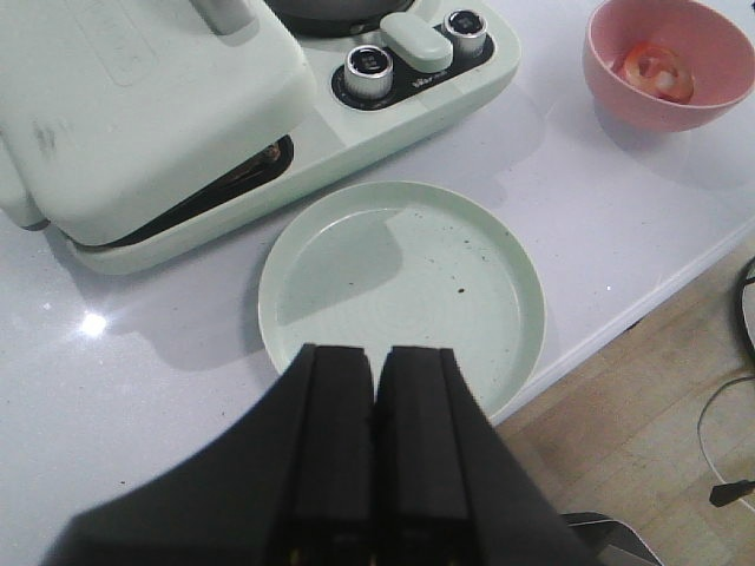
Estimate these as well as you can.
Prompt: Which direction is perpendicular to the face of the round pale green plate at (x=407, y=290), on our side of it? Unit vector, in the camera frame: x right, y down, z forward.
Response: x=0.07, y=-0.46, z=-0.88

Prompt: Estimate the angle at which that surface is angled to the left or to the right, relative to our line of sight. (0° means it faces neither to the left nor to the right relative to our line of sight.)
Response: 7° right

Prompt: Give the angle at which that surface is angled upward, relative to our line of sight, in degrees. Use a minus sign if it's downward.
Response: 27

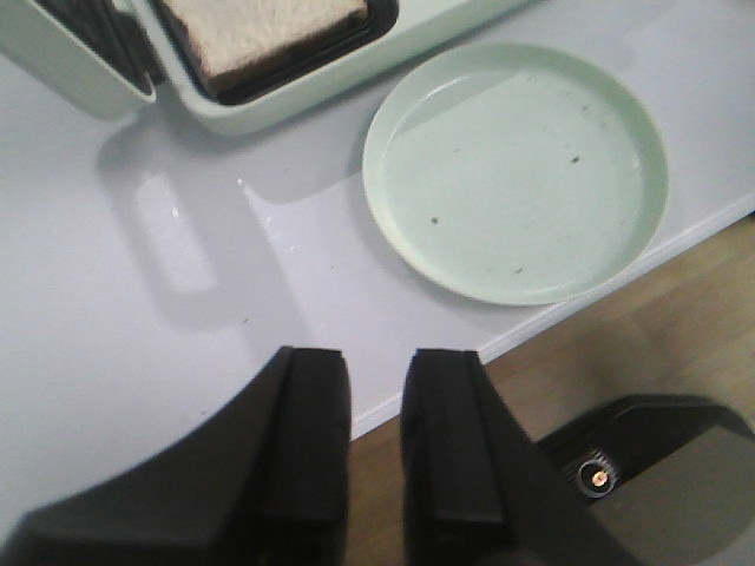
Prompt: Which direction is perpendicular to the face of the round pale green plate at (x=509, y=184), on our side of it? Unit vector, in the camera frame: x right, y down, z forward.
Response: x=-0.09, y=-0.29, z=-0.95

